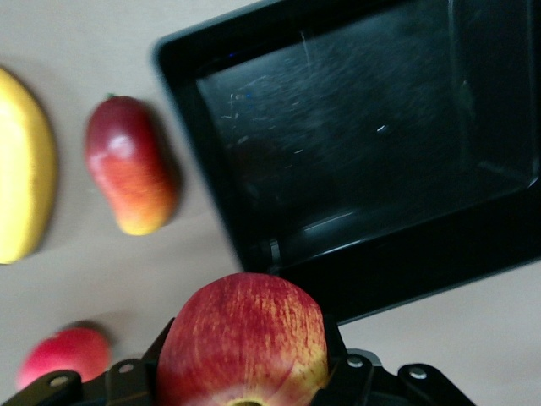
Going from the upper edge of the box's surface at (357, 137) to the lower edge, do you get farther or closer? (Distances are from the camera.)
farther
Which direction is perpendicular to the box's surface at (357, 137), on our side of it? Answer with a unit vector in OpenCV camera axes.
x=0.06, y=0.34, z=-0.94
